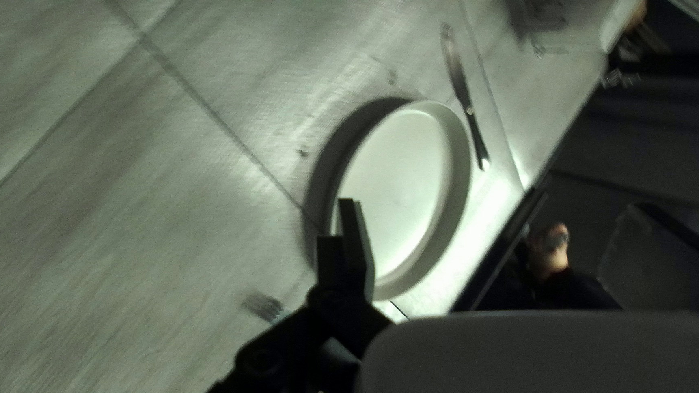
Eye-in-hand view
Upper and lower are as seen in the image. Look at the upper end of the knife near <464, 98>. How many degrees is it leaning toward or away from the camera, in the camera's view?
36 deg toward.

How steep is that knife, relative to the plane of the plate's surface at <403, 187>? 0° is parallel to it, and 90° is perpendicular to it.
1 deg.

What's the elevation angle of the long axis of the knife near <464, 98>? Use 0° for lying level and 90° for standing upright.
1 deg.

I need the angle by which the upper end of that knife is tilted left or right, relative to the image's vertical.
17 deg left.

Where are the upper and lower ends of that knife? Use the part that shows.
<441, 24> and <487, 169>

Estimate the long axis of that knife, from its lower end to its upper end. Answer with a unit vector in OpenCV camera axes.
[-0.41, -0.65, -0.63]

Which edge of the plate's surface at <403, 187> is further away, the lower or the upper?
Lower.

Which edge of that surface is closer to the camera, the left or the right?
Left.

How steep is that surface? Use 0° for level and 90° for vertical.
1 deg.

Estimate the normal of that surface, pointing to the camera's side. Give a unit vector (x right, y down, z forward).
[0.68, 0.27, -0.69]

